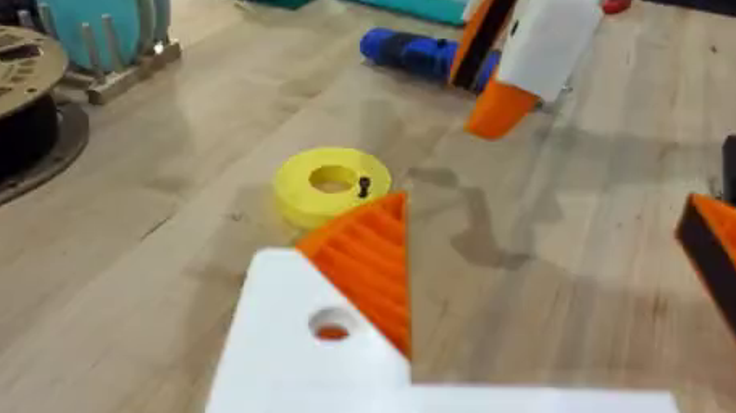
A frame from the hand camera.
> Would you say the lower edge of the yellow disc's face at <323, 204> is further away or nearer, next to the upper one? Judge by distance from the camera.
Nearer
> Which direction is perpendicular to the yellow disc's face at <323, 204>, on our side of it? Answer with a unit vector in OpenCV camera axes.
[0.01, -0.78, -0.63]
